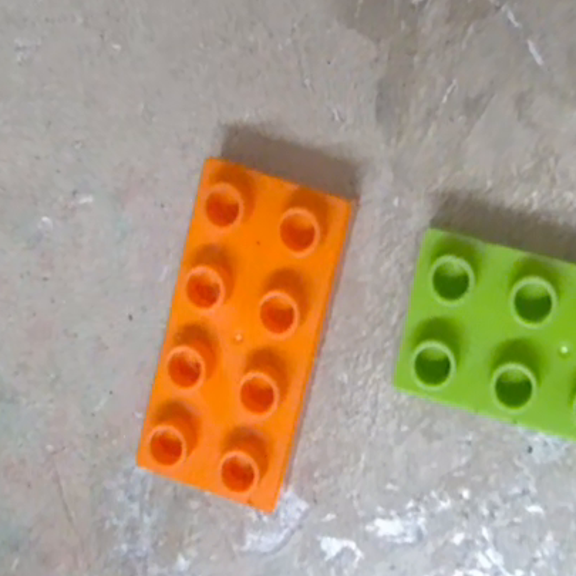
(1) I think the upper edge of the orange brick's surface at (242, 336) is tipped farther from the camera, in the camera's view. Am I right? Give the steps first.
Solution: Normal (right, down, forward): [-0.29, 0.13, -0.95]
Result: nope
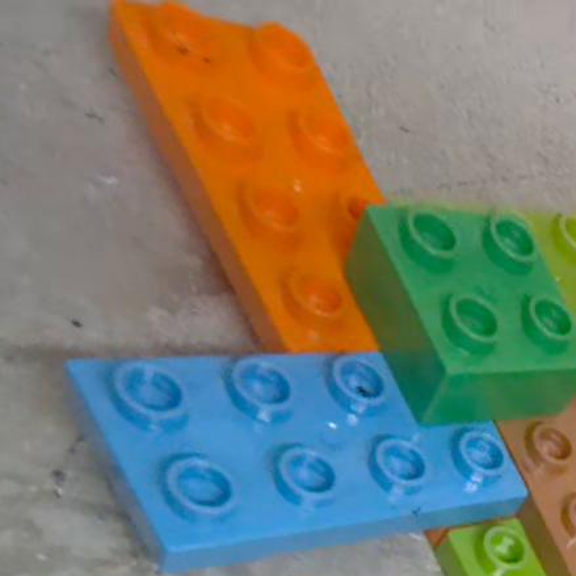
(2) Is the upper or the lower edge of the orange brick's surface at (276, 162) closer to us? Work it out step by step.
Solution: Normal (right, down, forward): [0.16, -0.56, -0.81]
Result: lower
